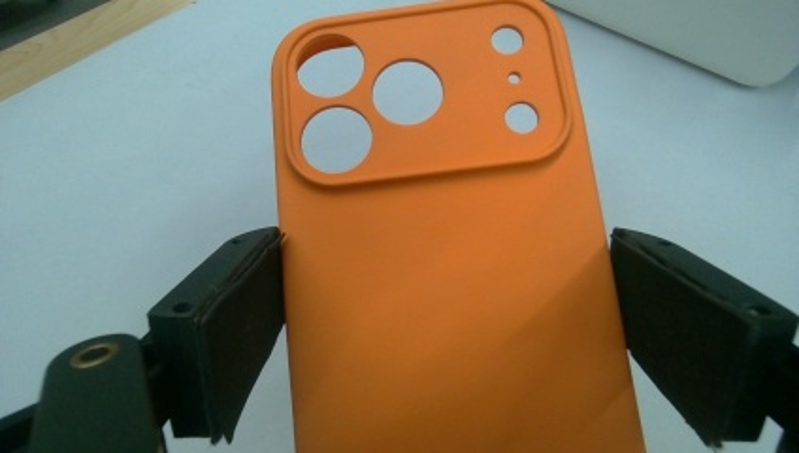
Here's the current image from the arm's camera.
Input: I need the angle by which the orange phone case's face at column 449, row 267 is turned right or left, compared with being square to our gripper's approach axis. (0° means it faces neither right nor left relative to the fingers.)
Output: 3 degrees left
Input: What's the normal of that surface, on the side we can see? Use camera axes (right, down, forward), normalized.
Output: (-0.05, -0.12, -0.99)
